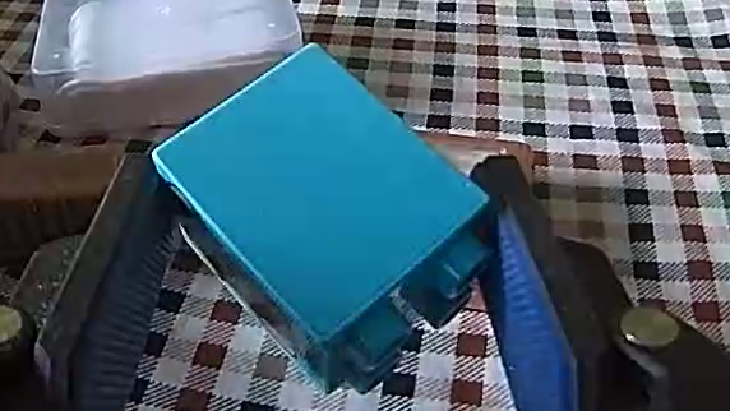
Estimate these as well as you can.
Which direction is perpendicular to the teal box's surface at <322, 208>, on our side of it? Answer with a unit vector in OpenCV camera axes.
[0.02, -0.43, -0.90]

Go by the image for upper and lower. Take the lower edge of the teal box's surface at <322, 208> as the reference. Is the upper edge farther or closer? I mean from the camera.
farther

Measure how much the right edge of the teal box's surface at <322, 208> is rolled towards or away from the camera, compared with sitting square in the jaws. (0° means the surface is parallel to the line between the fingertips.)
towards the camera by 2°

